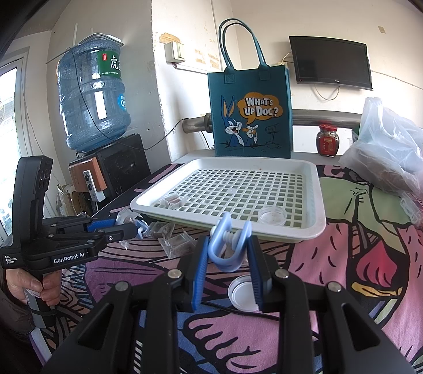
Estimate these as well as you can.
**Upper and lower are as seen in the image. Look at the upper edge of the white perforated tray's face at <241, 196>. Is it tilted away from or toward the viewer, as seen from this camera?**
Away

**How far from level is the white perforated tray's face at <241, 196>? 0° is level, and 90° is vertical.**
0°

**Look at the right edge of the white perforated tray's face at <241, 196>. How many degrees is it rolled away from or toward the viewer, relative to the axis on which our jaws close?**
Toward by 7°

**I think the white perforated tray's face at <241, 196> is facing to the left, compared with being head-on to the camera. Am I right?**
Yes

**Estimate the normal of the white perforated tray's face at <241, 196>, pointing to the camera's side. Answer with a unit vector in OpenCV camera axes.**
x=-0.16, y=-0.89, z=-0.43

